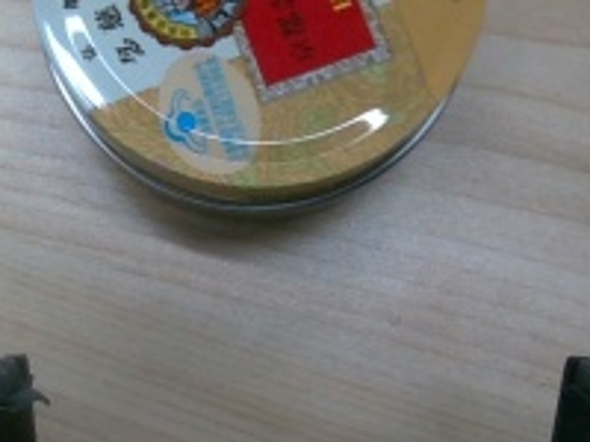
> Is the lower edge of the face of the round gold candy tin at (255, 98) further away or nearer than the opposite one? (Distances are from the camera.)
Nearer
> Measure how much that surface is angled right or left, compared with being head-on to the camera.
3 degrees right
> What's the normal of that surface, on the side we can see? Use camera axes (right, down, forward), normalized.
[0.11, -0.23, -0.97]
